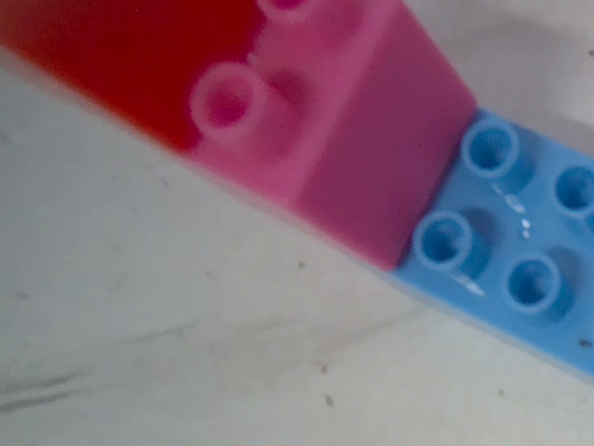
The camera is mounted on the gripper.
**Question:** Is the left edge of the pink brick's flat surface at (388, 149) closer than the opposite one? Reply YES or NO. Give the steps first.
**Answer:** Normal (right, down, forward): x=0.60, y=0.27, z=-0.76
Result: YES

